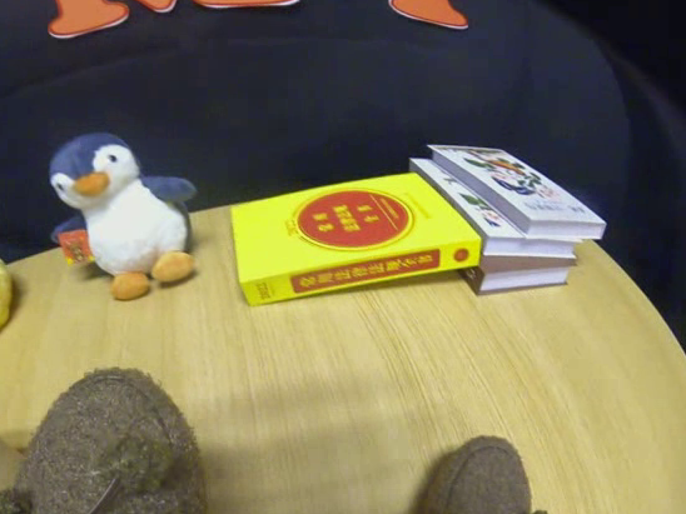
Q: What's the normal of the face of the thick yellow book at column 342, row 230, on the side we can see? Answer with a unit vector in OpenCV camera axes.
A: [-0.11, -0.76, -0.64]
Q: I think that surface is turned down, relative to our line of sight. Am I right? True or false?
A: false
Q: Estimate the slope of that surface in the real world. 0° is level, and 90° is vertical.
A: 8°
